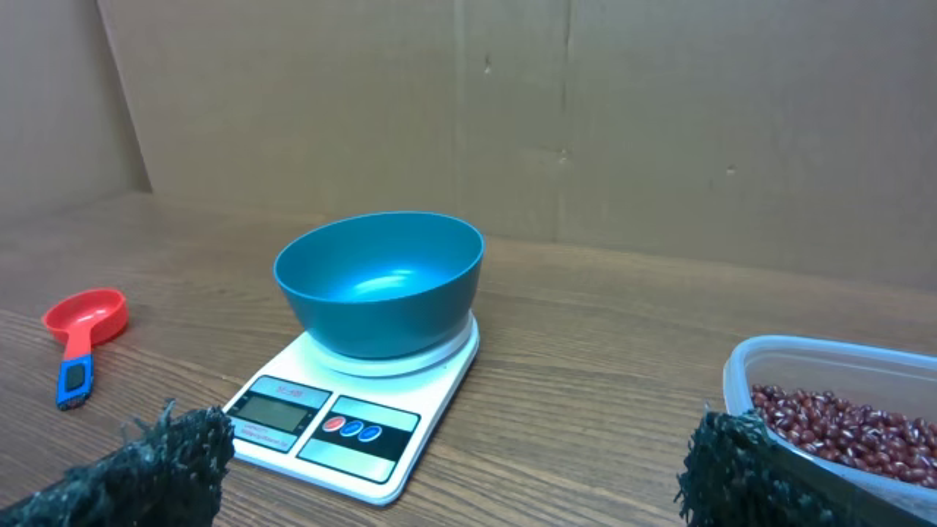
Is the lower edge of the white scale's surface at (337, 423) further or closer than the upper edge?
closer

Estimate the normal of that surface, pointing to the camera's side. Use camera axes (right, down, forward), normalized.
[-0.07, -0.85, -0.53]

